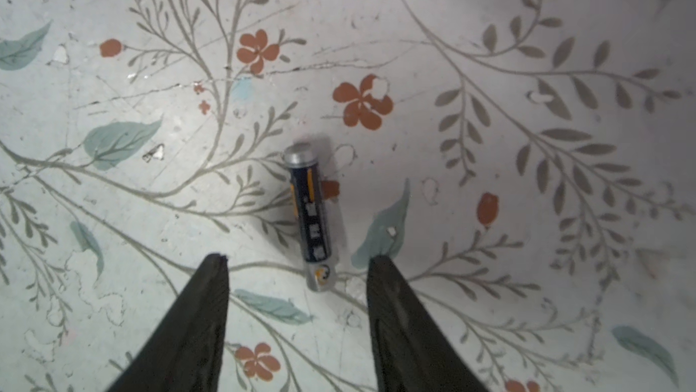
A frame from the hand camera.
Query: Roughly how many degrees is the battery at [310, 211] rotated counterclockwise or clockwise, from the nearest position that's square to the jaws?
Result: 9 degrees CCW
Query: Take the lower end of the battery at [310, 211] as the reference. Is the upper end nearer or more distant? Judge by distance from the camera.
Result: Nearer
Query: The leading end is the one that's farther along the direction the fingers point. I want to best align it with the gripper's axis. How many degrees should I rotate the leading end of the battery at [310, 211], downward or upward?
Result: Turn it 72 degrees down
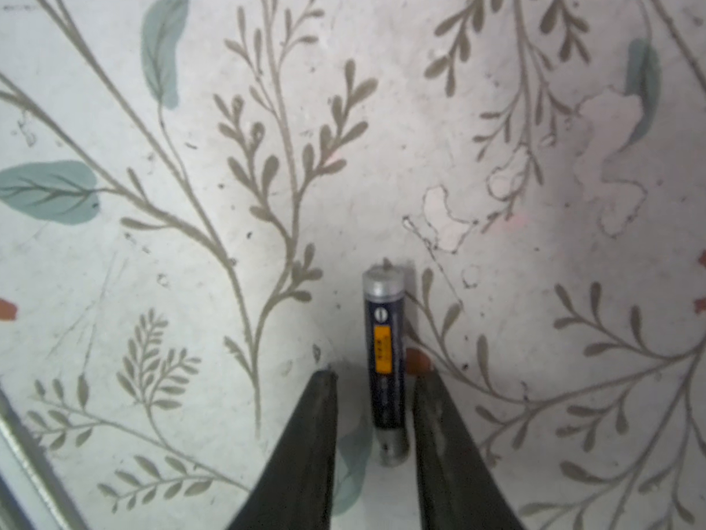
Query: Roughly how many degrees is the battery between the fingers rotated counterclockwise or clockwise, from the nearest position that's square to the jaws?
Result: 3 degrees CCW
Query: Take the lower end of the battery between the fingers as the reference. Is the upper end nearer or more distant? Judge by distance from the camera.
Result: Nearer
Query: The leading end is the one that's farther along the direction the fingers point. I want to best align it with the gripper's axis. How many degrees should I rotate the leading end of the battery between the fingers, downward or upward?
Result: Turn it 73 degrees down
